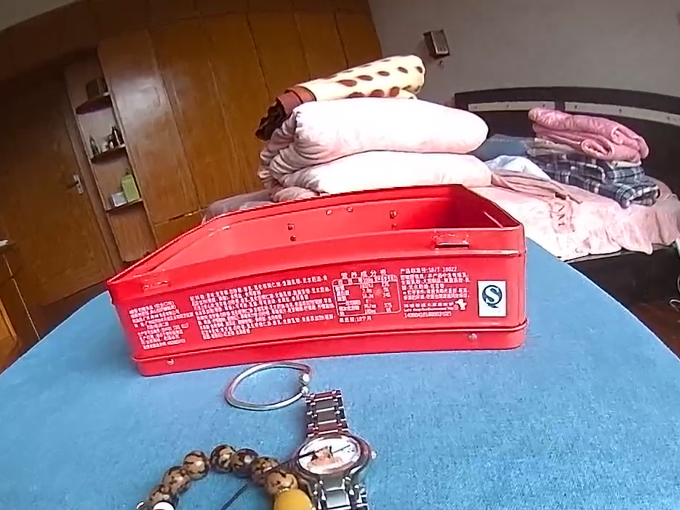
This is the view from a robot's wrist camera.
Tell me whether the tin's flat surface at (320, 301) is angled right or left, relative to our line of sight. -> Left
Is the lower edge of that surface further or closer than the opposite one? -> Further
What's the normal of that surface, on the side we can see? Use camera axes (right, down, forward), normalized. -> (-0.10, 0.24, -0.96)
